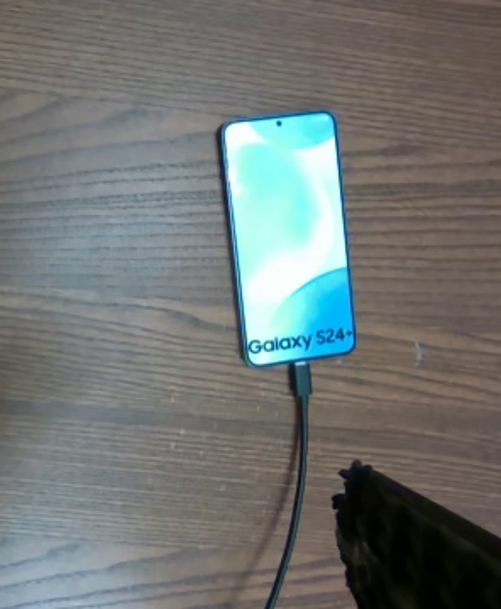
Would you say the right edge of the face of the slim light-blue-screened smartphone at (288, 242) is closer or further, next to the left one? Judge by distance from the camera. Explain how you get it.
Normal (right, down, forward): [0.40, 0.07, -0.91]
Result: further
